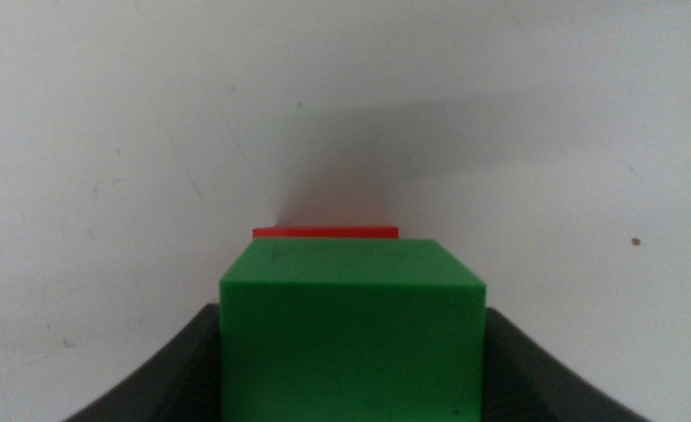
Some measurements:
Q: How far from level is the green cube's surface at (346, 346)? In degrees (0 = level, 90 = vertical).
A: 2°
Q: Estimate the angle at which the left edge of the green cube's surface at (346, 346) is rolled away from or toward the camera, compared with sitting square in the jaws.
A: 0°
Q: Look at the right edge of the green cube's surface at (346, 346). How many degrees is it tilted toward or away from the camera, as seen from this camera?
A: away from the camera by 3°
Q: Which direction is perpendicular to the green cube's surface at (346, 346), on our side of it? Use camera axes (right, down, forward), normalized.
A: x=0.05, y=0.04, z=-1.00
